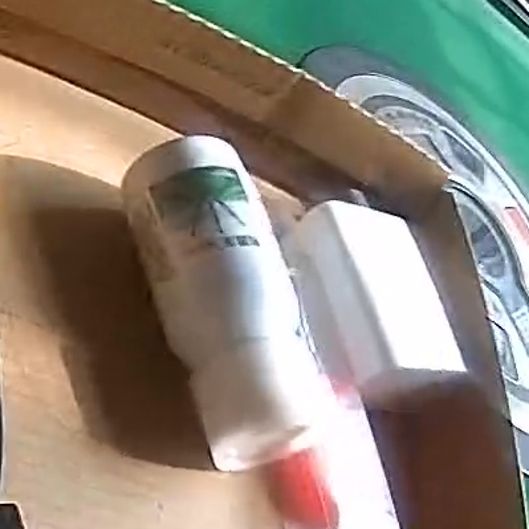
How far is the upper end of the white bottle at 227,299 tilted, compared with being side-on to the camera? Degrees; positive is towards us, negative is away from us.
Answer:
-19
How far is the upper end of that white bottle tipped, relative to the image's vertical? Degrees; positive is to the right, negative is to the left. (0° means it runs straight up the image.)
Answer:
-18
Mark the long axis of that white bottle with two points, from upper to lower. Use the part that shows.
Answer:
171,141 and 275,459
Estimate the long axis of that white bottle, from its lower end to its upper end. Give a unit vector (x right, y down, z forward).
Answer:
x=-0.32, y=-0.88, z=0.34
